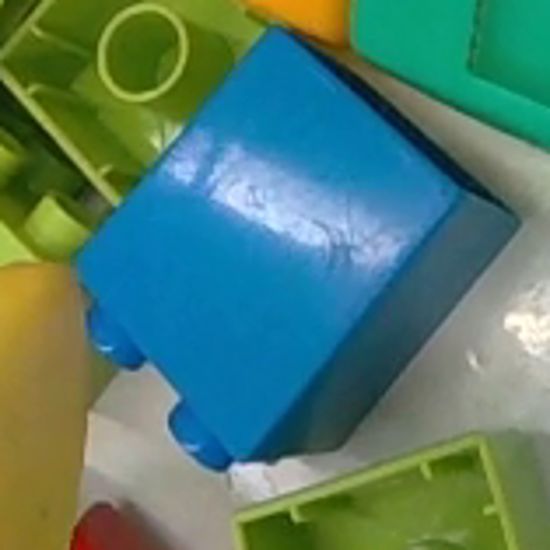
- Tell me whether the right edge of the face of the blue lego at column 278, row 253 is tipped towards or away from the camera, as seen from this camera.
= Towards
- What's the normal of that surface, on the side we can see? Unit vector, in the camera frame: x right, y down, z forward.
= (-0.34, -0.03, -0.94)
